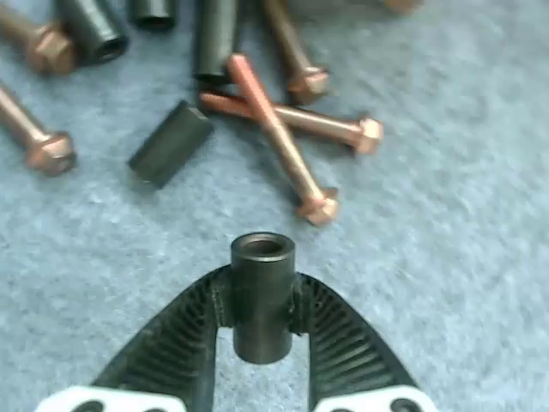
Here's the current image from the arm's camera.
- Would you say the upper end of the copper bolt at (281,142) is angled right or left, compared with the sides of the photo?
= left
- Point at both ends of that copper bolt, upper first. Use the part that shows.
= (232,55) and (327,222)
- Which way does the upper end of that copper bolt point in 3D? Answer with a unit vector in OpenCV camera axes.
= x=-0.50, y=-0.83, z=-0.23
